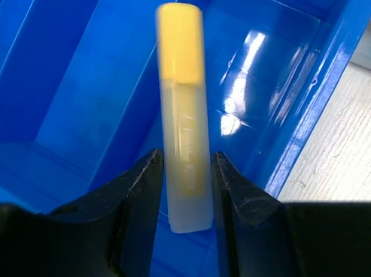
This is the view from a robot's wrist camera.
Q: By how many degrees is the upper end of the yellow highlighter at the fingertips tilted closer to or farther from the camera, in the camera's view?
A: Closer by 5 degrees.
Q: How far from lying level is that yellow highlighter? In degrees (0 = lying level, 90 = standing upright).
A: 5 degrees.
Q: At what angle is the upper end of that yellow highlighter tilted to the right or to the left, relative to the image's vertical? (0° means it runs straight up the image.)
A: Left by 3 degrees.
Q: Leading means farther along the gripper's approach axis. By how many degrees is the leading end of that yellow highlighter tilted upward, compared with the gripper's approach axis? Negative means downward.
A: 45
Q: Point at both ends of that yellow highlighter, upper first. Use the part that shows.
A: (179, 2) and (191, 232)
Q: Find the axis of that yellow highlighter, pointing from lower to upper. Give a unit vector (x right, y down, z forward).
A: x=-0.05, y=-0.99, z=-0.14
